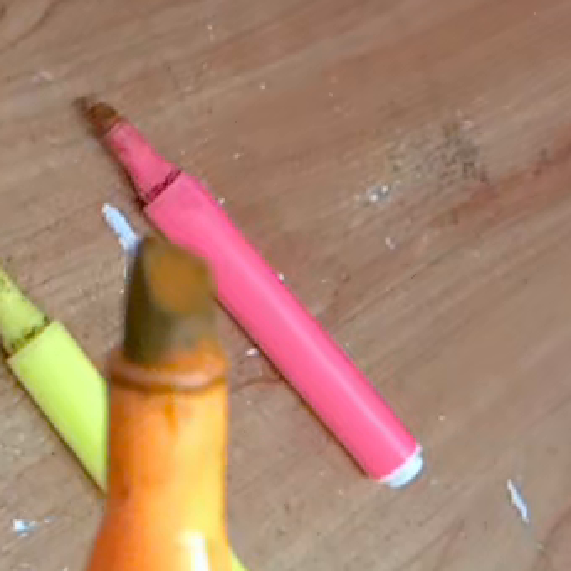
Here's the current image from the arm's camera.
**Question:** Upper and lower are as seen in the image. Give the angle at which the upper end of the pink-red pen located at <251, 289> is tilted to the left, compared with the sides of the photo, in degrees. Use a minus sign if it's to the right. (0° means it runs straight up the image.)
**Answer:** 40

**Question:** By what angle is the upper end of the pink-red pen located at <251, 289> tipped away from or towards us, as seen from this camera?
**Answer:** Towards by 12 degrees.

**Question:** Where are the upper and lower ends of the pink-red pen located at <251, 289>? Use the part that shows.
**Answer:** <94, 100> and <411, 481>

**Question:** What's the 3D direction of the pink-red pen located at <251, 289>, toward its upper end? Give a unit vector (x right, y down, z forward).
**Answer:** x=-0.64, y=-0.74, z=-0.21

